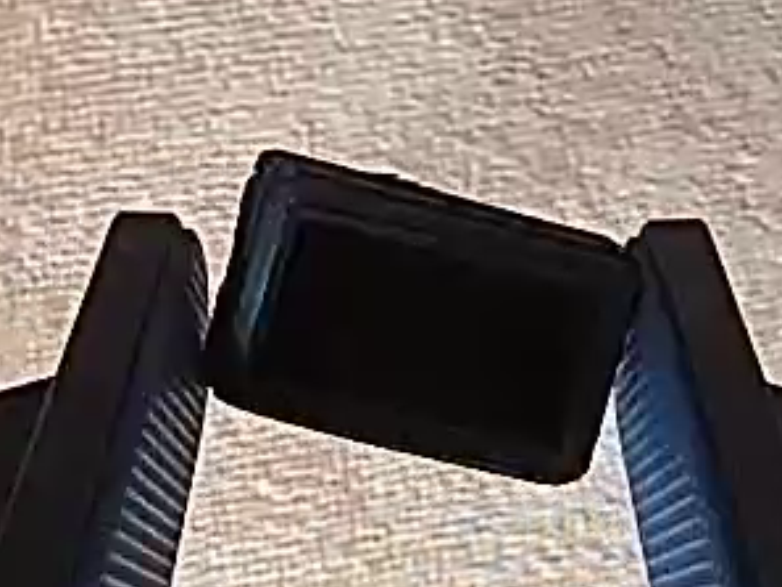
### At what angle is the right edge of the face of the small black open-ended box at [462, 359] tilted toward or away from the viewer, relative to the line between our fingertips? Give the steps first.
Normal (right, down, forward): (0.11, 0.59, -0.80)
Line between the fingertips: (1.00, 0.00, 0.01)
Result: away by 6 deg

